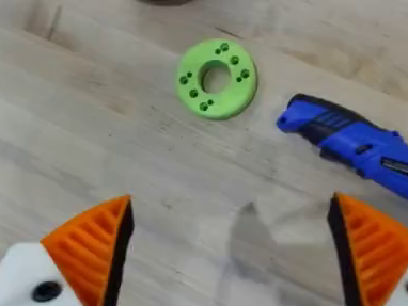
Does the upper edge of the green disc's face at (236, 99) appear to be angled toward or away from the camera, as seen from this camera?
away from the camera
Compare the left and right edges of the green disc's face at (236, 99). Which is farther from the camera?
the left edge
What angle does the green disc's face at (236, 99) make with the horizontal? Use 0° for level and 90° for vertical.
0 deg
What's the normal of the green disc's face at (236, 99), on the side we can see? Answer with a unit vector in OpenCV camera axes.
x=-0.24, y=-0.11, z=-0.97
